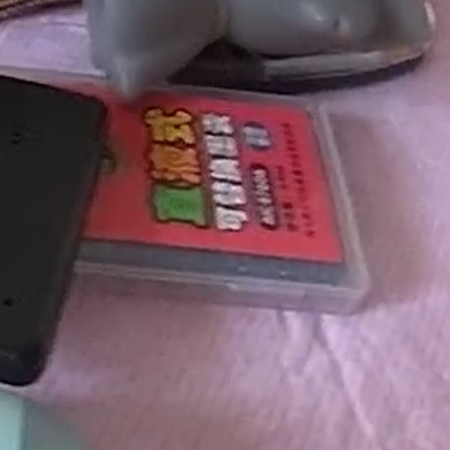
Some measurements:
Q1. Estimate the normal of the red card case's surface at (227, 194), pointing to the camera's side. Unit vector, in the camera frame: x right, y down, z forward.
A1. x=0.25, y=-0.66, z=-0.70

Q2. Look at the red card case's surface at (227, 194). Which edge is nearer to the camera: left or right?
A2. left

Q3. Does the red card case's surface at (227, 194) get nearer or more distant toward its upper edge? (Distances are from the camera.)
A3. more distant

